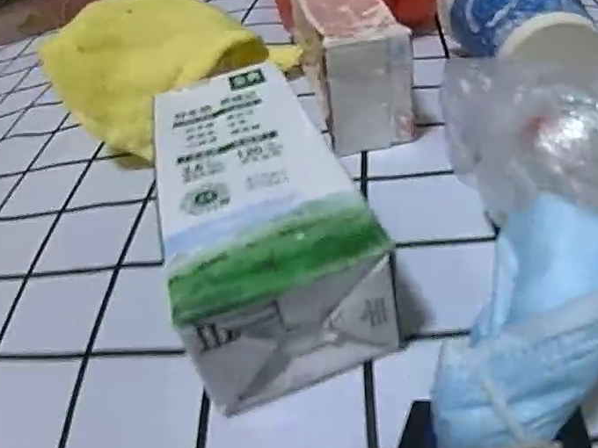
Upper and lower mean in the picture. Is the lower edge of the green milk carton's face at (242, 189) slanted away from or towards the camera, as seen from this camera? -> towards the camera
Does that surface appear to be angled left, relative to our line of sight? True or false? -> true
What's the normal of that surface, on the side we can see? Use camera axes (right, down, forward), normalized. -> [-0.15, -0.78, -0.60]
